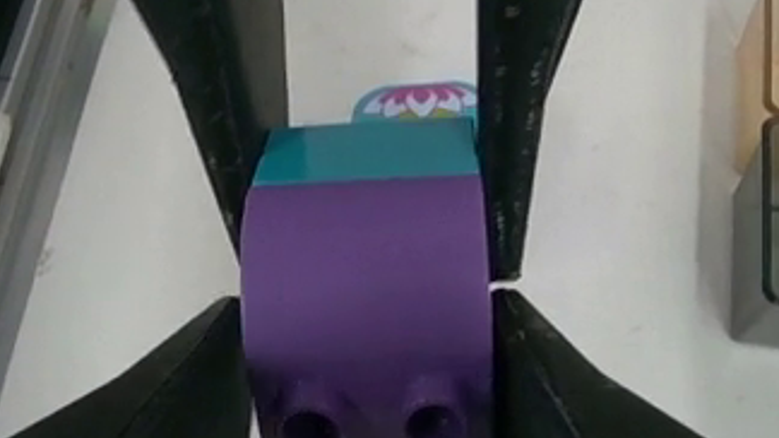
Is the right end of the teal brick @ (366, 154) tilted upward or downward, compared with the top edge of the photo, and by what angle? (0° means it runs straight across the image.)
1 deg upward
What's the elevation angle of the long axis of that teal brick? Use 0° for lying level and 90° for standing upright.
3 deg
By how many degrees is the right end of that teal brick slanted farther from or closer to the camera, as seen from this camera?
10 deg closer to the camera
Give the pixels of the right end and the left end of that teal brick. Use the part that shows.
(477, 152) and (254, 156)
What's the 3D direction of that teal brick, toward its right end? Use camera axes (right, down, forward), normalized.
(0.99, -0.01, -0.14)
